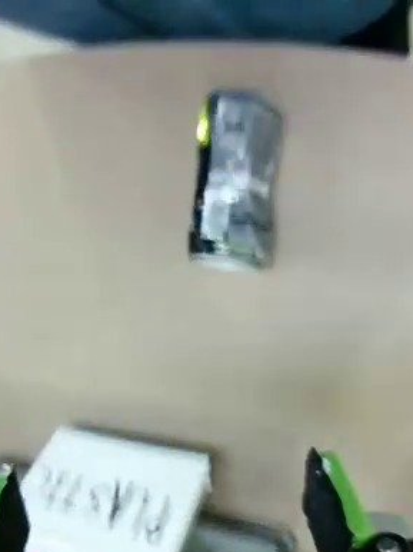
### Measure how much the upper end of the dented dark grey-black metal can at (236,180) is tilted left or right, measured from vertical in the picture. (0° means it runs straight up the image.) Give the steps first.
Ends: upper (242,91); lower (229,269)
Result: 4 degrees right

